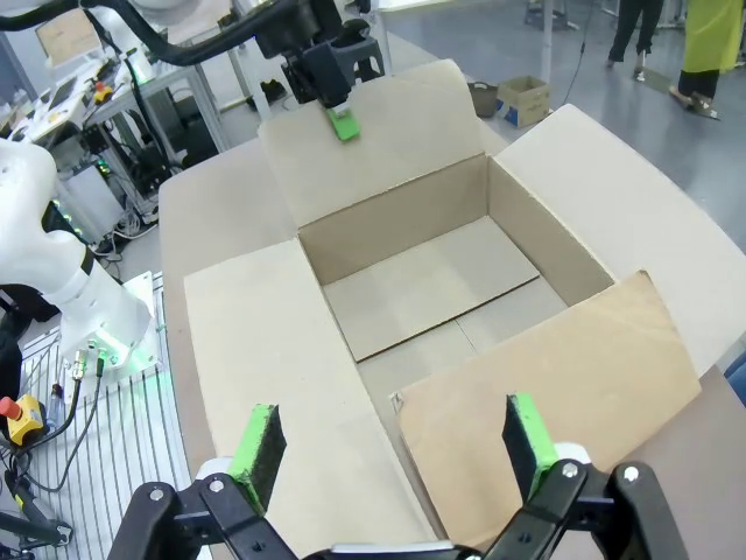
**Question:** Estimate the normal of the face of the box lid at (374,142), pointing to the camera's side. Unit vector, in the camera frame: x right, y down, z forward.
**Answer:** [0.27, 0.31, -0.91]

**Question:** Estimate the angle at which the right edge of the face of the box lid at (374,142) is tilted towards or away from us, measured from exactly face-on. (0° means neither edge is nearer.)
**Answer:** 16 degrees away from us.

